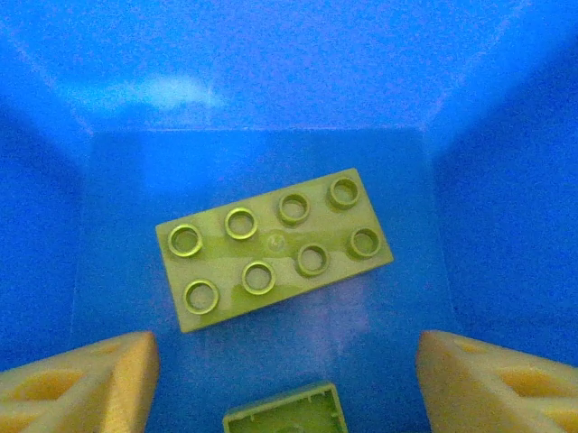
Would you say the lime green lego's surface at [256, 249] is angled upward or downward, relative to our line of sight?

up

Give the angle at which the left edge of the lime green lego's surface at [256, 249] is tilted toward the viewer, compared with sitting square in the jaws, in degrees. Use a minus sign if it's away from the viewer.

5

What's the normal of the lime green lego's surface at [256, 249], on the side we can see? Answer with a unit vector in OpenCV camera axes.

[0.10, -0.27, -0.96]

